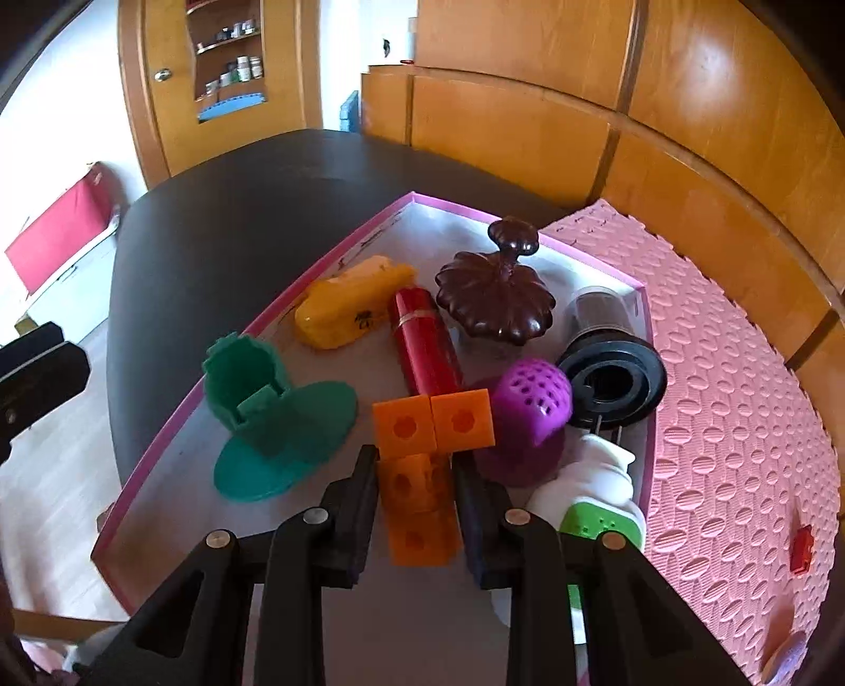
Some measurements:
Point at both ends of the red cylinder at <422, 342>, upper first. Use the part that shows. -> <405, 287> and <439, 398>
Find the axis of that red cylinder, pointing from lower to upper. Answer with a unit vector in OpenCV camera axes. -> [-0.25, -0.80, 0.54]
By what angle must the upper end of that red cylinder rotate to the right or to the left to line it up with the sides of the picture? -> turn it right by 17°
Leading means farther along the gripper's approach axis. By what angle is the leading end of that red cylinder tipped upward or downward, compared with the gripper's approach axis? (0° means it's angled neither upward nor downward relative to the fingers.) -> up by 46°
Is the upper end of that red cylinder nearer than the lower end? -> no
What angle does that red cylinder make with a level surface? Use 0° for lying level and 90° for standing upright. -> 6°
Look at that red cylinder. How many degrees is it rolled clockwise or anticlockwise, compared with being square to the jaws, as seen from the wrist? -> anticlockwise by 19°
